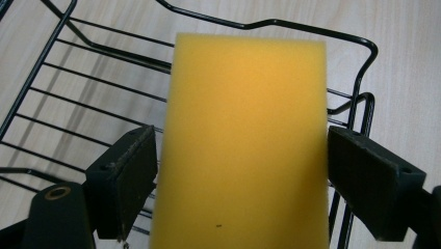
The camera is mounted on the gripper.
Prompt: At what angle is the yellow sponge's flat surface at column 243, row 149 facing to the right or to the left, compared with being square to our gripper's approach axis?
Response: 0°

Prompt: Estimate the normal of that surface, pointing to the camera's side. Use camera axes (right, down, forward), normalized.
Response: [0.01, -0.20, -0.98]

